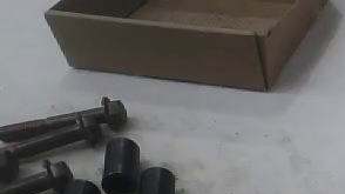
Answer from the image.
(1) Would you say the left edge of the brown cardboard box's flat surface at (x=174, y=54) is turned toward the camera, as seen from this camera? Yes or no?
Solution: No.
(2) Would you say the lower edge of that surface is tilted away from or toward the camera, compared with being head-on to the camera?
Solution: Away.
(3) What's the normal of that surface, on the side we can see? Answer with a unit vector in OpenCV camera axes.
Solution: [-0.44, 0.57, -0.69]
